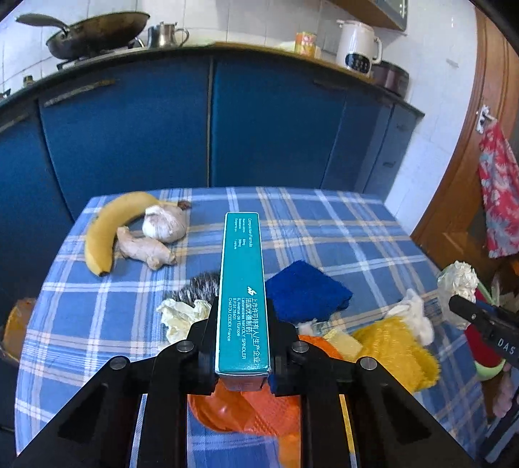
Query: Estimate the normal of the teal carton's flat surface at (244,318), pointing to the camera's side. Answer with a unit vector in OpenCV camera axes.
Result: [0.07, -0.72, -0.69]
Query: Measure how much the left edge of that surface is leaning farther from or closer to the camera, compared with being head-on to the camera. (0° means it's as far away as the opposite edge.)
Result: closer by 1 deg
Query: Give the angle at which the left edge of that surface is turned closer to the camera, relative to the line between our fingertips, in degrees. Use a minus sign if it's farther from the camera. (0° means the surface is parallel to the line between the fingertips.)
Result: 0
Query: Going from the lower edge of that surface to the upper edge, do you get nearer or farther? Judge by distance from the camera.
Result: farther
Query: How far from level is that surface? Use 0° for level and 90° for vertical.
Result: 4 deg
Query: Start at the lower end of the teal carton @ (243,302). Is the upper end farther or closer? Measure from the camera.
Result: farther
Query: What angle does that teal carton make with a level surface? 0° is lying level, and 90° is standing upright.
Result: 1 deg
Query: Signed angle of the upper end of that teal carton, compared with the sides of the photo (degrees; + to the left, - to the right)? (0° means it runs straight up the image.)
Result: -1
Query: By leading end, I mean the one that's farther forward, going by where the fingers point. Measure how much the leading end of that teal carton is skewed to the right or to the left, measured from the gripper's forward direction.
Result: right by 1 deg
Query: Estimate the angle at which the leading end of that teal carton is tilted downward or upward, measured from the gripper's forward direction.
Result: up by 31 deg
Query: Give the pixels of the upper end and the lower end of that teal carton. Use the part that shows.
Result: (244,212) and (242,390)
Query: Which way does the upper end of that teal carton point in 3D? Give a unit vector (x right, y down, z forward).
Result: [-0.04, -0.69, 0.72]
